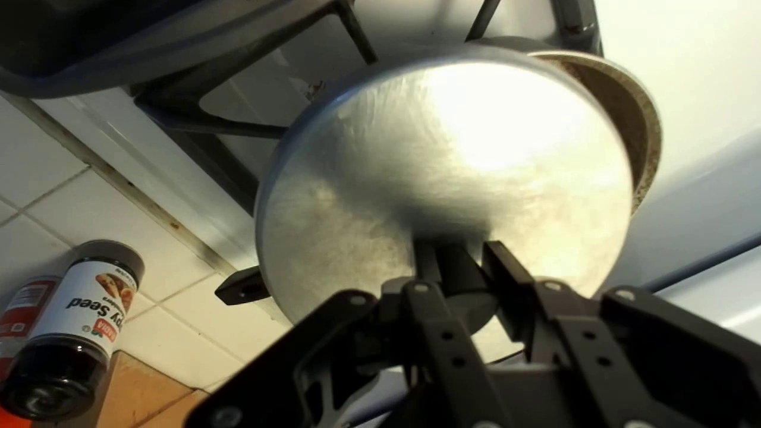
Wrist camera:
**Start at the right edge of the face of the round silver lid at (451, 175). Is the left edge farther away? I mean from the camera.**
No

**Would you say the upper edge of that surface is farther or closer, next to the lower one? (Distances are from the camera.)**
Closer

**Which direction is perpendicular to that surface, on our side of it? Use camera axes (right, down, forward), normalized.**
(0.11, 0.50, -0.86)

